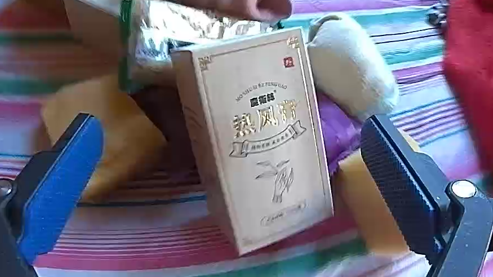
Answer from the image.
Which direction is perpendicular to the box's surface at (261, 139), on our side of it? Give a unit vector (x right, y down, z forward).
x=0.40, y=0.22, z=-0.89
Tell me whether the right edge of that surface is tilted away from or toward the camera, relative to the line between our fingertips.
away from the camera
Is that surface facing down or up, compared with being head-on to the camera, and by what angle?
down by 14 degrees
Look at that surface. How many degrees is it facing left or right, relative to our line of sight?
right by 27 degrees
